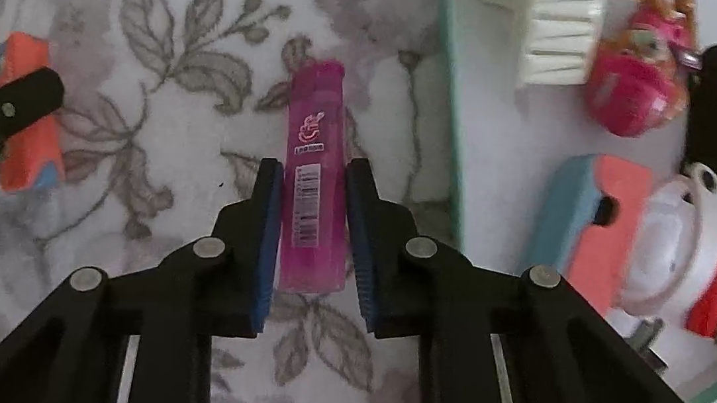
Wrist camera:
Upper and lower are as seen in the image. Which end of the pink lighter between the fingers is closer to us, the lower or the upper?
lower

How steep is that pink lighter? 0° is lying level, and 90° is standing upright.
23 degrees

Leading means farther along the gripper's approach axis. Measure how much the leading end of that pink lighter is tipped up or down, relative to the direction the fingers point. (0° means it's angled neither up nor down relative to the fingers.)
38 degrees up

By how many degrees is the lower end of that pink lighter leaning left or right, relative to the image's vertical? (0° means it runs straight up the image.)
1 degree left

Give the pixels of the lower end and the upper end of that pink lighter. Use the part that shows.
312,293 and 317,60

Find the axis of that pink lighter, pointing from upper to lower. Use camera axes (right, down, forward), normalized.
x=0.03, y=0.95, z=-0.31

